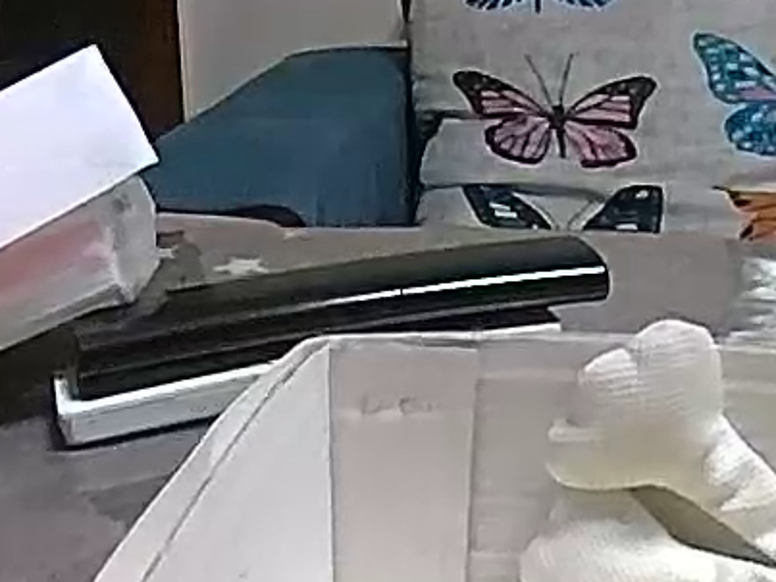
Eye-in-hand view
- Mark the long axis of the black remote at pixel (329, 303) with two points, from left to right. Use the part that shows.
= (53, 361) and (607, 265)
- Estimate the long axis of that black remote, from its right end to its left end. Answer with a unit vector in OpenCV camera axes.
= (-0.97, 0.15, -0.19)
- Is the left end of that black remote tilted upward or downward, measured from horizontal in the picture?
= Down.
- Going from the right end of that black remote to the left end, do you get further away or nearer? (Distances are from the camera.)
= Nearer.
